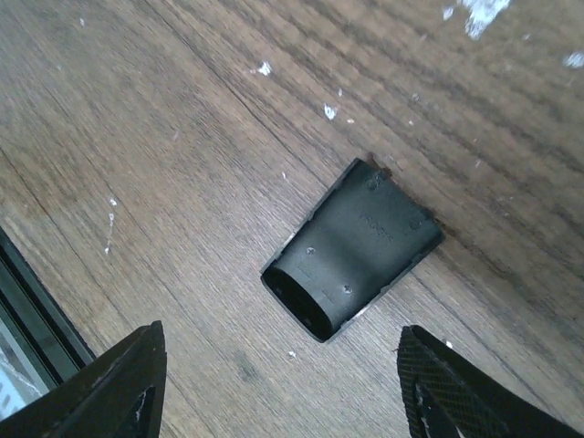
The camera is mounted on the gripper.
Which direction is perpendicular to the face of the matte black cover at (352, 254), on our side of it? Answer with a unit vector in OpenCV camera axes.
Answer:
x=-0.42, y=0.19, z=-0.89
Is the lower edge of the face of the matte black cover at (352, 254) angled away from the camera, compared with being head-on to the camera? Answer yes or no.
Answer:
Yes
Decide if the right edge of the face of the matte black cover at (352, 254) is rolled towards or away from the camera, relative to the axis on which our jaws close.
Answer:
Towards the camera
